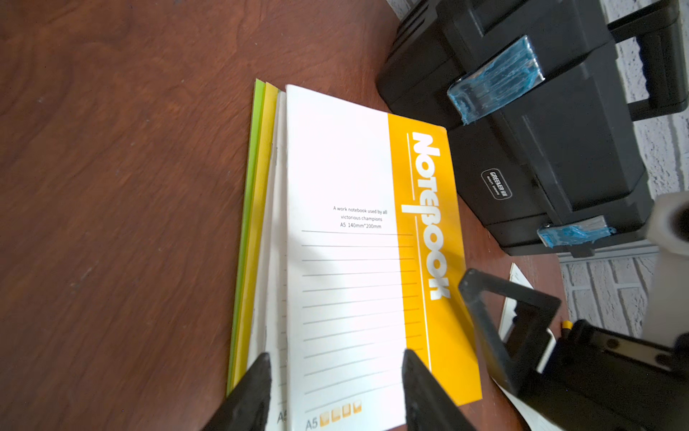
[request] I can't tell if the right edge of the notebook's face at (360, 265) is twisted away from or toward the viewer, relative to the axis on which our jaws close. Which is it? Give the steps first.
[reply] Normal (right, down, forward): x=0.47, y=-0.23, z=-0.85
Line between the fingertips: x=1.00, y=0.00, z=0.02
Result: Away.
